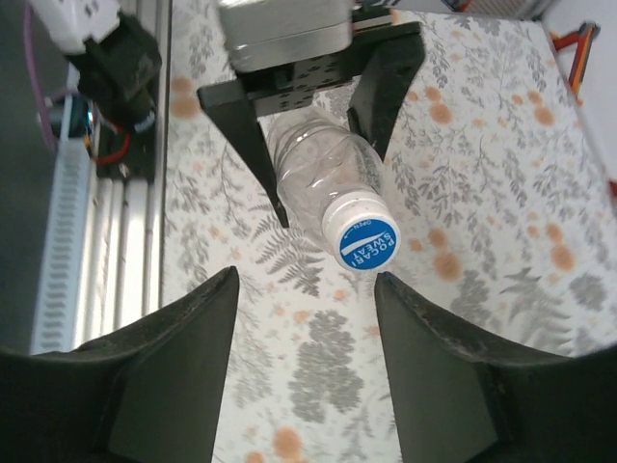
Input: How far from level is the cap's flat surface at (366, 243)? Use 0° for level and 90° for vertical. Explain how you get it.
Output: Normal (right, down, forward): (0.16, 0.45, -0.88)
Up: (0.17, -0.34, -0.92)
Result: 47 degrees.
